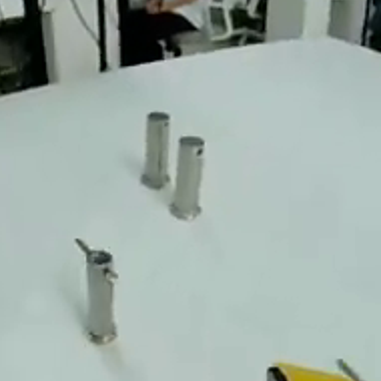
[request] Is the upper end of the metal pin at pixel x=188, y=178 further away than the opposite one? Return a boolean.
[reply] False
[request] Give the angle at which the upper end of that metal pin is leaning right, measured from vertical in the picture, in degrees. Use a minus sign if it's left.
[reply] 6
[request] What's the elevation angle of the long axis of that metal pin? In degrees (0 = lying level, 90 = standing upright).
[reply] 89 degrees
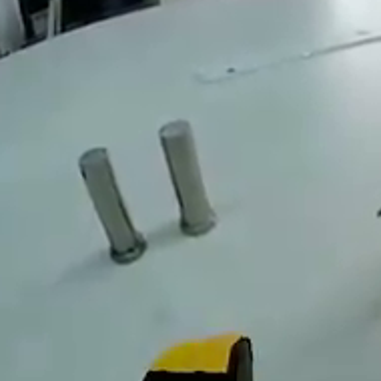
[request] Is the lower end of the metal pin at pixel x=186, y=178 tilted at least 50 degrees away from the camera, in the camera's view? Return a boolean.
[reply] False
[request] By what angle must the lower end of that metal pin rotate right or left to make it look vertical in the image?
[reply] Turn it 15 degrees left
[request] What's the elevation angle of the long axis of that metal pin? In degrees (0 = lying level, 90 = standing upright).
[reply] 90 degrees
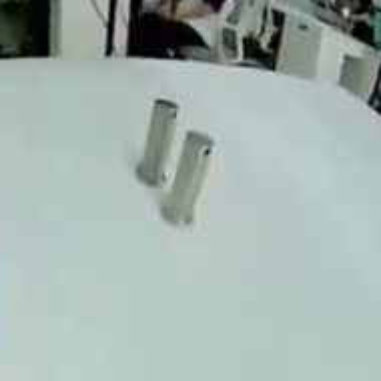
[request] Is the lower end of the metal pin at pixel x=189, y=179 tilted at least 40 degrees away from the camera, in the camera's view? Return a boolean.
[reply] False
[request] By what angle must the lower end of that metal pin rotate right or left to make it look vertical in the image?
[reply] Turn it 17 degrees right
